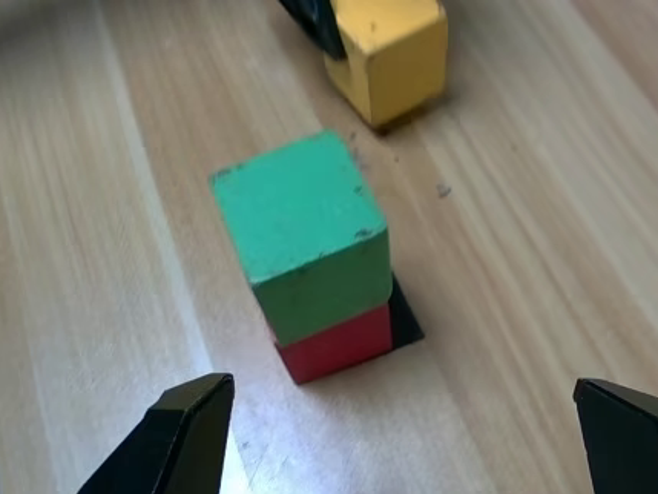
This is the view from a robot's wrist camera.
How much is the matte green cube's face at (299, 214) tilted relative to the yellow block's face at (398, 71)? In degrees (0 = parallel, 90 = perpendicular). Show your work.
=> Normal (right, down, forward): (-0.15, -0.57, -0.81)
Other normal: (0.46, 0.66, -0.59)
Result: 88 degrees
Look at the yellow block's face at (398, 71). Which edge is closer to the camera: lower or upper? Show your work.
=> Normal (right, down, forward): (0.46, 0.66, -0.59)
Result: upper
